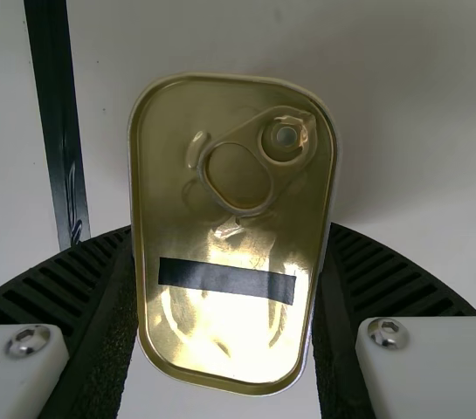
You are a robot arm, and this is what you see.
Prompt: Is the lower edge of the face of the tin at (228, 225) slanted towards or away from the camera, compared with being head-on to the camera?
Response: away

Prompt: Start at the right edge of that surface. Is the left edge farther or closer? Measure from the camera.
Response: farther

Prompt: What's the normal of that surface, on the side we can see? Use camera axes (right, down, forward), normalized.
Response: [-0.20, 0.33, -0.92]

